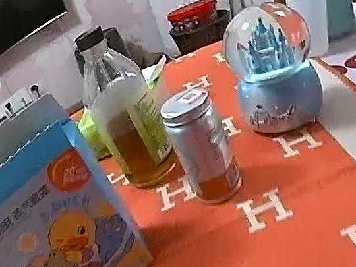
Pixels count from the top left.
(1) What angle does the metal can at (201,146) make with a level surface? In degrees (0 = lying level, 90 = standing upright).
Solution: 86 degrees
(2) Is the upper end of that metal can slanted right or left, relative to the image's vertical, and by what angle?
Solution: left by 22 degrees
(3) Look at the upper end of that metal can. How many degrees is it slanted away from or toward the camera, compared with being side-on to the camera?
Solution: toward by 28 degrees
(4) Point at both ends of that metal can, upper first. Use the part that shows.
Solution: (180,92) and (224,200)
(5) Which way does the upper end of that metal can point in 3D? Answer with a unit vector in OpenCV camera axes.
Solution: (-0.39, -0.83, -0.41)
